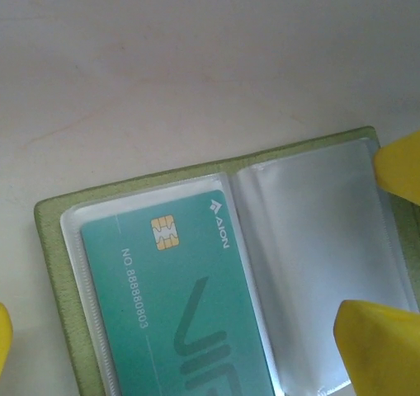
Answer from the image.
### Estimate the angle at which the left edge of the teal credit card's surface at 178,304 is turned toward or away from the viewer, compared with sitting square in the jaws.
toward the viewer by 18 degrees

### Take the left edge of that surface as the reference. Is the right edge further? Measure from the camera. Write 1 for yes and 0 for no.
1

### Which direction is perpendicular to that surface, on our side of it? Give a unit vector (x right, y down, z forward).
x=0.41, y=-0.11, z=-0.91

